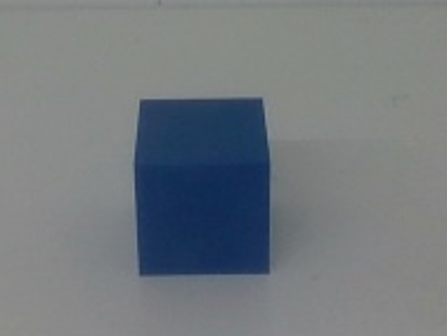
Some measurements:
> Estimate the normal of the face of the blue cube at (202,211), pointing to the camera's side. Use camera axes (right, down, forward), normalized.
[0.02, 0.58, -0.81]
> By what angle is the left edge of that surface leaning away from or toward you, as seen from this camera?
0 degrees
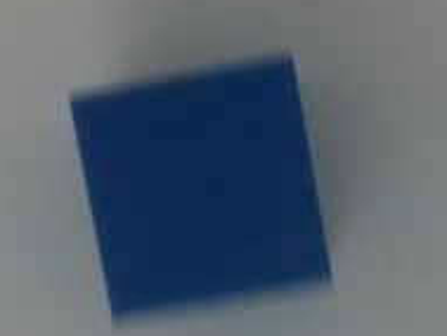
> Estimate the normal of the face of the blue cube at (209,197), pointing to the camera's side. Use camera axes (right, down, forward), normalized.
[-0.07, -0.05, -1.00]
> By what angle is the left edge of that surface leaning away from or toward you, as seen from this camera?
Away by 5 degrees
